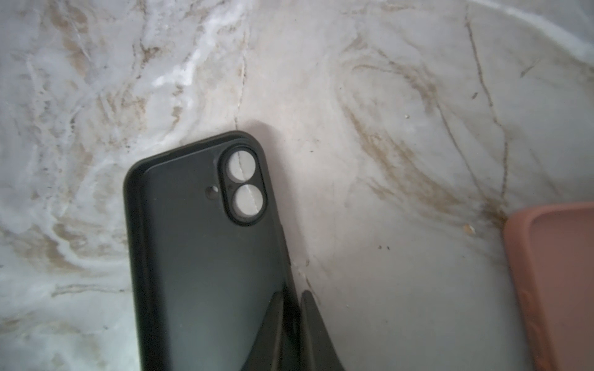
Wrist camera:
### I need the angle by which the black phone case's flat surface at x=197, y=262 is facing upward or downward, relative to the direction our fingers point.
36° upward

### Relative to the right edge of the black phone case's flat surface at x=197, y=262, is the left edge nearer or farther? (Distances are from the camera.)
farther

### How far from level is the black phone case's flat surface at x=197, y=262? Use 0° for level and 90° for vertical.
1°

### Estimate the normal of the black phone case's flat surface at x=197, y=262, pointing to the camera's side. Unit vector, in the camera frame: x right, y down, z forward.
x=-0.08, y=-0.16, z=-0.98

